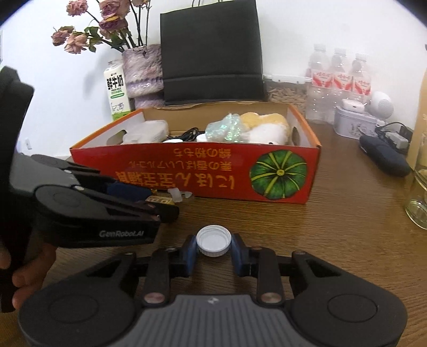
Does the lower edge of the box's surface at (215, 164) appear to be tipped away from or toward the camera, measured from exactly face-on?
Away
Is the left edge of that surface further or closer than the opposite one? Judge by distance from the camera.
Further
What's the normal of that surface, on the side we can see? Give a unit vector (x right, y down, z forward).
x=-0.20, y=0.55, z=-0.81
